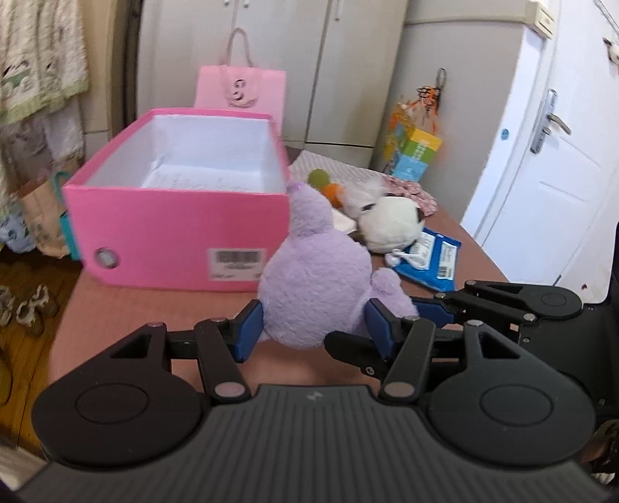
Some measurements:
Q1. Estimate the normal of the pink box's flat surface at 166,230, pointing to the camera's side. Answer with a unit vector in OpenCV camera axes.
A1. [0.18, 0.65, -0.74]

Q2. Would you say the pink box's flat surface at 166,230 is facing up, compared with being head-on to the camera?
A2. No

